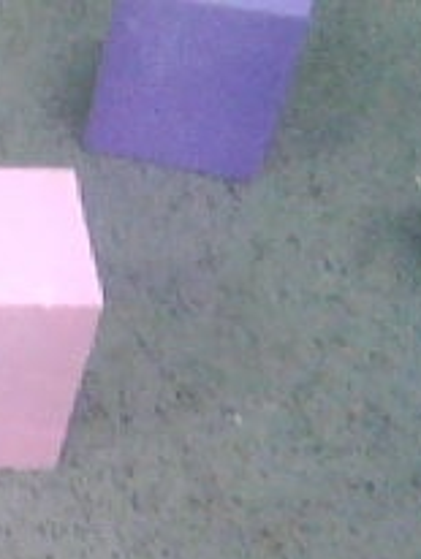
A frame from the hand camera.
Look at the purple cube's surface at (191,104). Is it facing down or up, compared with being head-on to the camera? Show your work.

Normal (right, down, forward): x=-0.14, y=0.56, z=-0.81
Result: down

